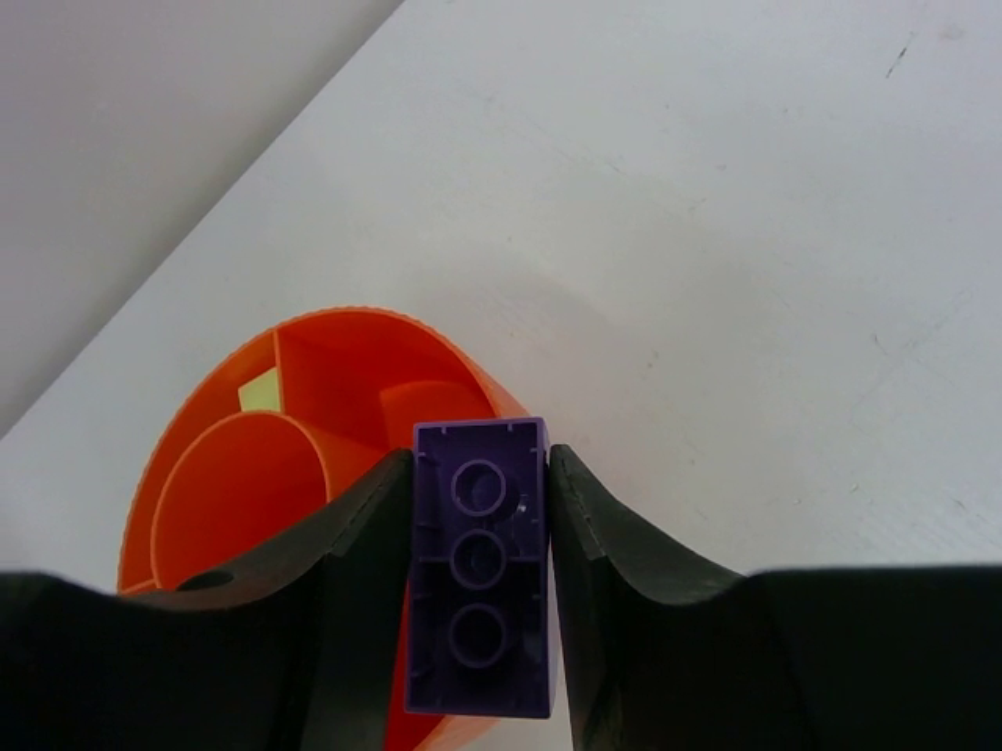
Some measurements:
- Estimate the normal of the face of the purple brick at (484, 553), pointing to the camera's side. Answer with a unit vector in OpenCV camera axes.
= [-0.16, -0.28, -0.95]
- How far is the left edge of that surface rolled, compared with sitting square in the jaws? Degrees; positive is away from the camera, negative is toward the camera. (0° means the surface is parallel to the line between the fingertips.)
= 8
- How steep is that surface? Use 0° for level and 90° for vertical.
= 14°
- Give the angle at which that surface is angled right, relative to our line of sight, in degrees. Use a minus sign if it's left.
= -11
